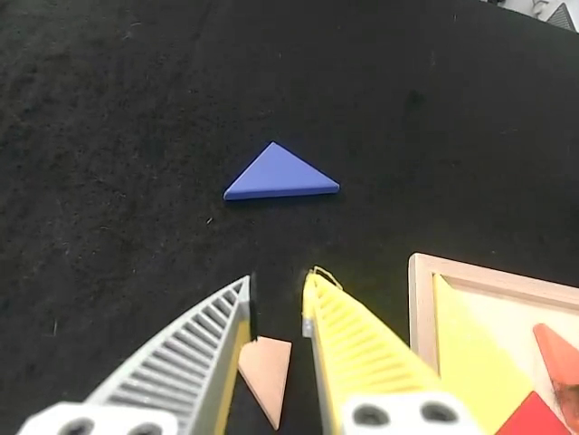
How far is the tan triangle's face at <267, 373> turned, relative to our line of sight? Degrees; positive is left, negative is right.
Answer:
-3
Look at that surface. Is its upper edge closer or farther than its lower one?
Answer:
farther
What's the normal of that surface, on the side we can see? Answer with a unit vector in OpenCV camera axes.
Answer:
[0.10, -0.48, -0.87]
